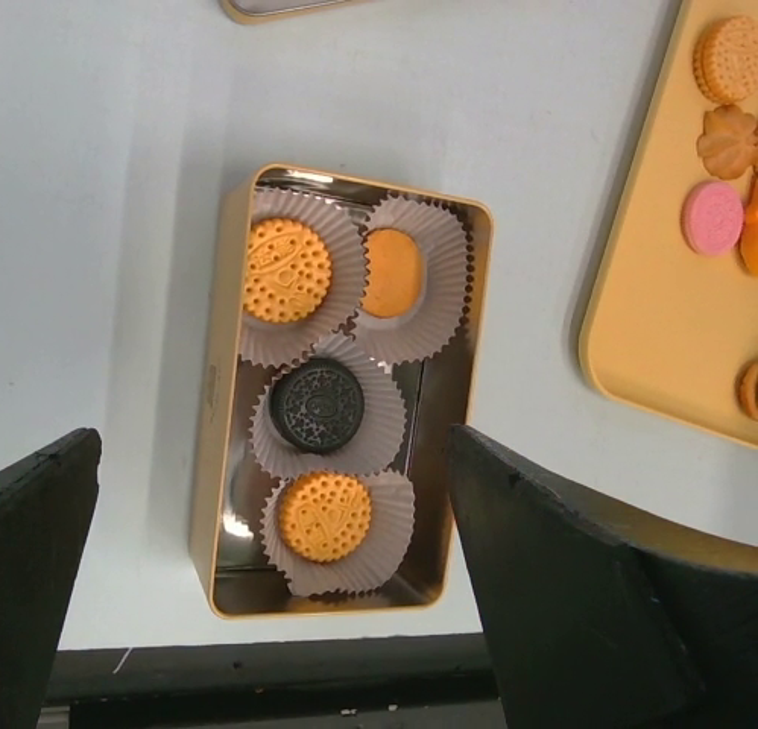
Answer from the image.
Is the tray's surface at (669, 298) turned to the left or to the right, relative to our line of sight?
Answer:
Right.
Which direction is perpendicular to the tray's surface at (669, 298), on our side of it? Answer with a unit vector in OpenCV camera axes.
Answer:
[0.45, 0.11, -0.88]
